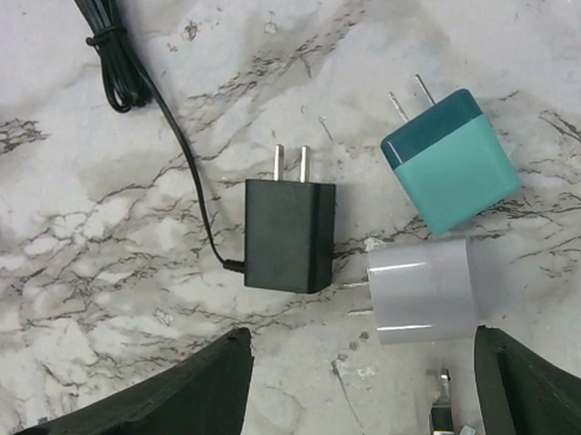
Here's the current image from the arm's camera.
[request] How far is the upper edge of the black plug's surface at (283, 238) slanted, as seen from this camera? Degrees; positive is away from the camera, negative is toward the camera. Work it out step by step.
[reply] Normal (right, down, forward): x=-0.40, y=0.05, z=-0.92
Result: -6
